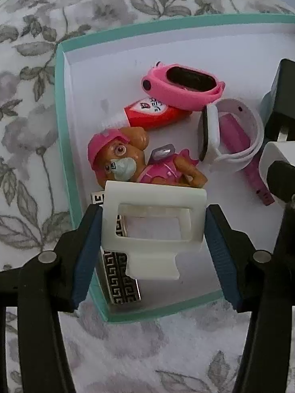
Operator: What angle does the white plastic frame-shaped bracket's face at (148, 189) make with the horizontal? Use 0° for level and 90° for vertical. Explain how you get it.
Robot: Normal (right, down, forward): x=0.09, y=0.09, z=-0.99
Up: x=-0.02, y=-0.19, z=-0.98
Result: 17 degrees
